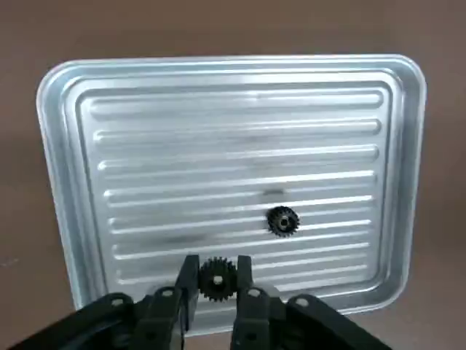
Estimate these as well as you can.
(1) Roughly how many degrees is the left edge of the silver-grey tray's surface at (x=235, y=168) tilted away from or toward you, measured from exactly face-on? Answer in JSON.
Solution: {"direction": "toward", "degrees": 9}
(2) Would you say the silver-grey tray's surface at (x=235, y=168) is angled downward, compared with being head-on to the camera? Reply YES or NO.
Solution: YES
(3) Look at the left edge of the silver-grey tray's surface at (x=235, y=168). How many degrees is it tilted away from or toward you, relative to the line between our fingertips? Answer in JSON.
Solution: {"direction": "toward", "degrees": 9}
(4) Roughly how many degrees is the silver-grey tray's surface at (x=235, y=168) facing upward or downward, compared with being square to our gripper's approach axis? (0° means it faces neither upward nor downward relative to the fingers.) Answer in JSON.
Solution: {"direction": "down", "degrees": 5}
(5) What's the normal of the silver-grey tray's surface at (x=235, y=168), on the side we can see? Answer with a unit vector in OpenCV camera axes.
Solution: [0.14, 0.20, -0.97]
